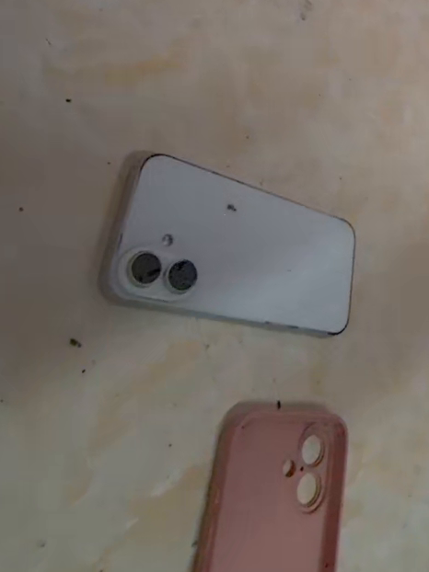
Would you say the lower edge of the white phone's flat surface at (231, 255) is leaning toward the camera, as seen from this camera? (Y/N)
Y
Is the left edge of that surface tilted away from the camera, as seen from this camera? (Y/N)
N
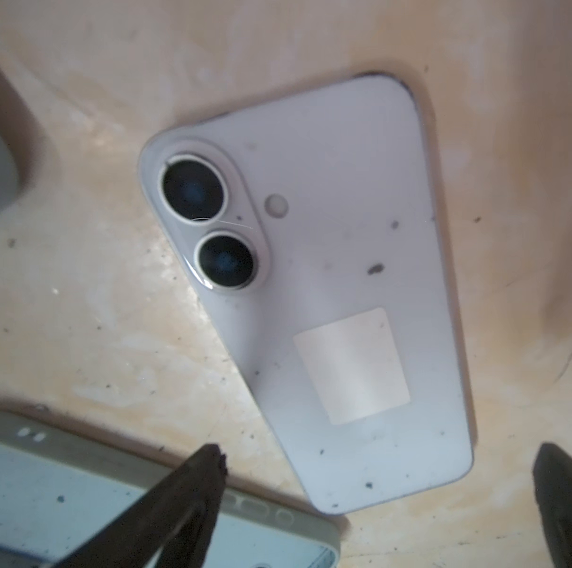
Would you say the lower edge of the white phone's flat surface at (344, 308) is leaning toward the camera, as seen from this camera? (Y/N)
N
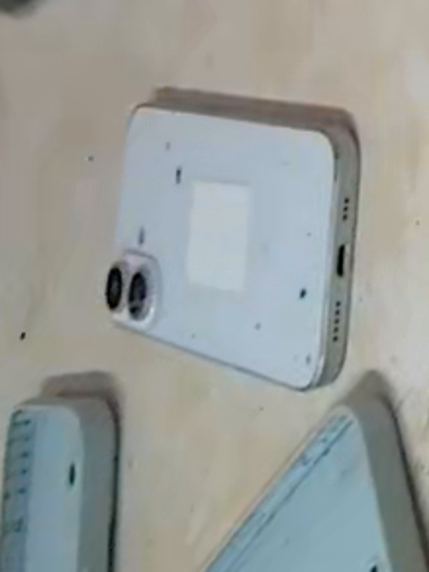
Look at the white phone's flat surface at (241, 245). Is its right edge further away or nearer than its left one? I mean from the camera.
nearer
